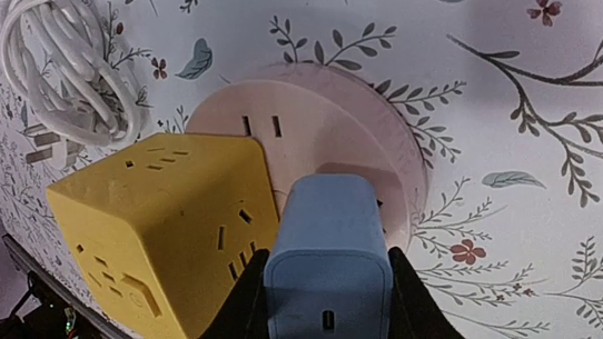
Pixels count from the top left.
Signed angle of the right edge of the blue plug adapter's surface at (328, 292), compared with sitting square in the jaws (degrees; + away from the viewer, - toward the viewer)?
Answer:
-4
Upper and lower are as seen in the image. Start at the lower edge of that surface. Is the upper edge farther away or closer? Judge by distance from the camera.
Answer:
closer
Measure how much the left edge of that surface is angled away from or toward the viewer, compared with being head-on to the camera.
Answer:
away by 5°
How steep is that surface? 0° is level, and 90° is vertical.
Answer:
21°
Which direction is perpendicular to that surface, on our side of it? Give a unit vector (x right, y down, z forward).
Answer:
(-0.14, 0.31, -0.94)
